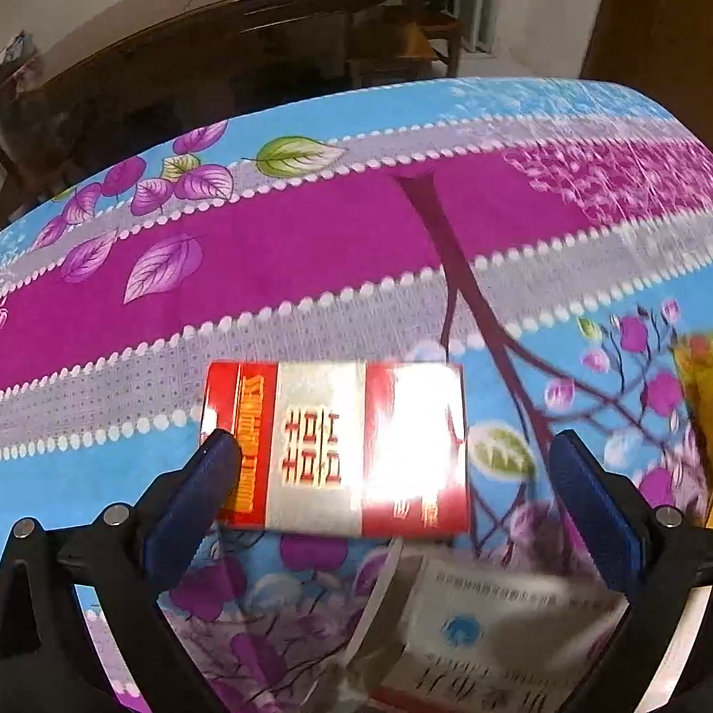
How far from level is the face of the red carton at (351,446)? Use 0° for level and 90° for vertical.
2 degrees
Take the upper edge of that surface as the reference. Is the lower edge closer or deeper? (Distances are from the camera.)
closer
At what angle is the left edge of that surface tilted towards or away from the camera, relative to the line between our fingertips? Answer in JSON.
{"direction": "none", "degrees": 0}
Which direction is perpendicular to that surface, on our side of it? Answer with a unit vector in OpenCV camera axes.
x=-0.08, y=-0.43, z=-0.90
